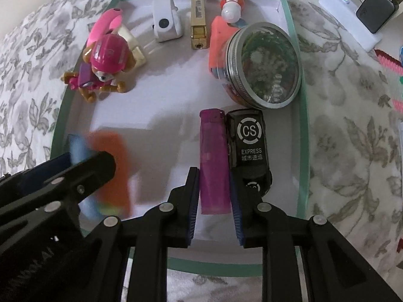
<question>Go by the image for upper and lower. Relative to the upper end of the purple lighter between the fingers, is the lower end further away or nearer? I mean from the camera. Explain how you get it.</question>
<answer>Ends: lower x=215, y=214; upper x=212, y=108
Axis, upper to lower (right, down, forward): [0.00, 0.93, -0.38]
Result: nearer</answer>
